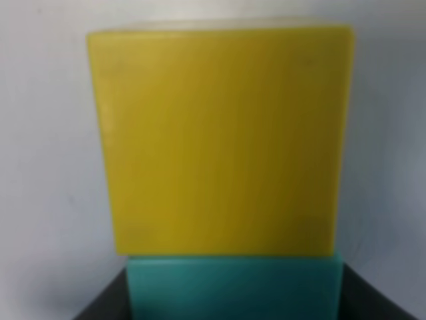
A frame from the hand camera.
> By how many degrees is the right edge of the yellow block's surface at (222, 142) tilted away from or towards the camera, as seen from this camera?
0 degrees
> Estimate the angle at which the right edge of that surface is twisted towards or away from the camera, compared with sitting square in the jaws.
1 degree towards the camera
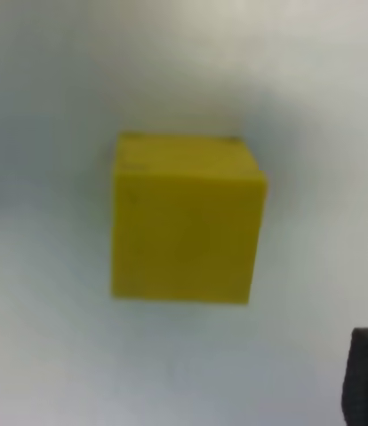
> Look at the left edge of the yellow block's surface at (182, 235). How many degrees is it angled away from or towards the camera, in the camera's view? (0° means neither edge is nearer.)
4 degrees towards the camera
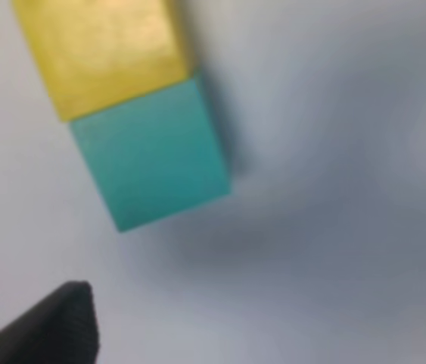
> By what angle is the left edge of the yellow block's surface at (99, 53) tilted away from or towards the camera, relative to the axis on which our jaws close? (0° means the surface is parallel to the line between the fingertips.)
5 degrees towards the camera
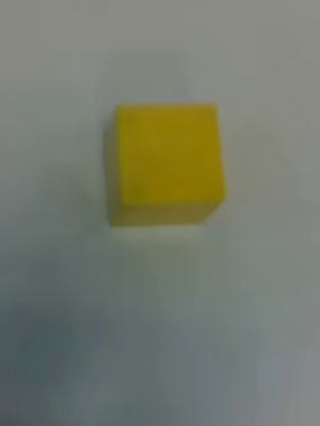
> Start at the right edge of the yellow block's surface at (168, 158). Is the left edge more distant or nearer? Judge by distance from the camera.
nearer
